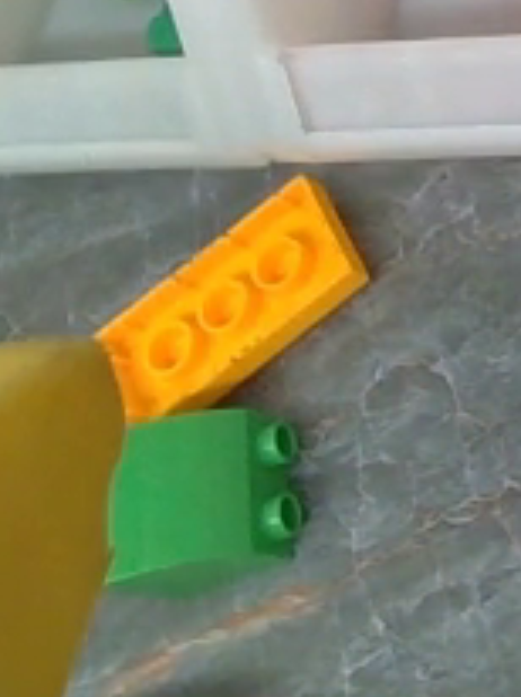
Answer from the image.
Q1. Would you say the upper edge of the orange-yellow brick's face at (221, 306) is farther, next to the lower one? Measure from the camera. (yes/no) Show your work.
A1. Normal (right, down, forward): [-0.55, -0.19, -0.81]
Result: Yes.

